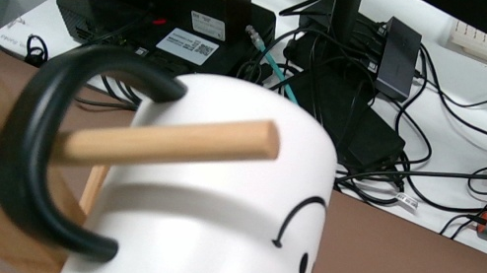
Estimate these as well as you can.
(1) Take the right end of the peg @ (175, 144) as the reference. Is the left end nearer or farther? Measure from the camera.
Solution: farther
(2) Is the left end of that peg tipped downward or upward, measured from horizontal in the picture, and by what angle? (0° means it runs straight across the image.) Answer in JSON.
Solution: {"direction": "down", "degrees": 3}
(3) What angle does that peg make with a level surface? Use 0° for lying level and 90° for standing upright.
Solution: 21 deg
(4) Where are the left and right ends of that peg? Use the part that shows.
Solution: (51, 151) and (280, 138)
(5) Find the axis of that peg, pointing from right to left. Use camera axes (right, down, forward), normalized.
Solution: [-0.92, 0.07, 0.38]
